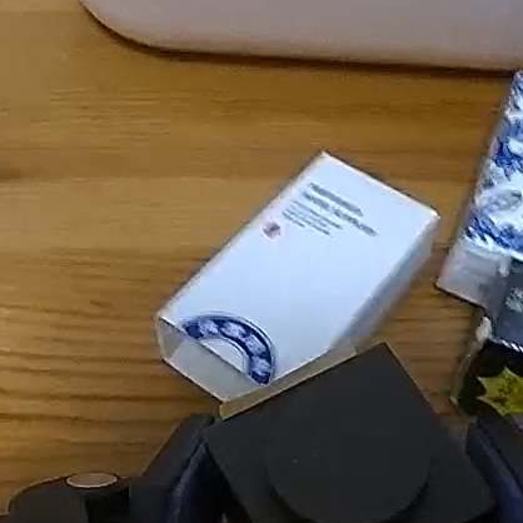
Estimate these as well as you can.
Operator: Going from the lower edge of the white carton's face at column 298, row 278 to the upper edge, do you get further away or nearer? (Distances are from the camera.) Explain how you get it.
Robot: Normal (right, down, forward): (0.09, -0.60, -0.79)
Result: Further away
